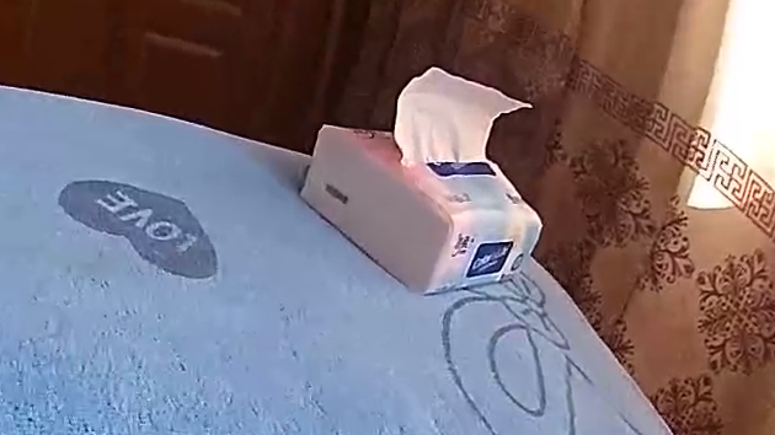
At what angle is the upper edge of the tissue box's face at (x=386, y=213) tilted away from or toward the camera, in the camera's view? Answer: 0 deg
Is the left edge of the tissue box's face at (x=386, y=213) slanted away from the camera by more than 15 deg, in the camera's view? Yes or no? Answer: Yes
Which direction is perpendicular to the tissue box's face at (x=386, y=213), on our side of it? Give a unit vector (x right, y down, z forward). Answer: (-0.52, 0.00, -0.86)
